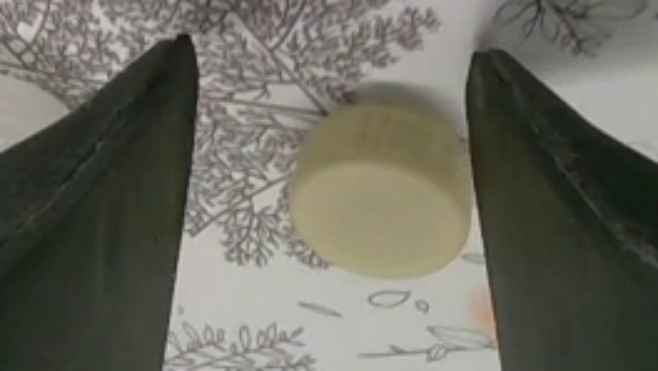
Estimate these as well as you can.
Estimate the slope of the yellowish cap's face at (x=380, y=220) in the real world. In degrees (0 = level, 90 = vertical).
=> 4 degrees
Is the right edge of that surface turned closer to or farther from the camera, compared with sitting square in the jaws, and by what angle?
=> 13 degrees closer
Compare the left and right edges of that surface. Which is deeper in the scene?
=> left
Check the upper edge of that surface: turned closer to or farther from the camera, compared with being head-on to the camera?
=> closer
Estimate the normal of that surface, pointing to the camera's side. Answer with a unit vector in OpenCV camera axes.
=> [-0.25, 0.71, -0.66]
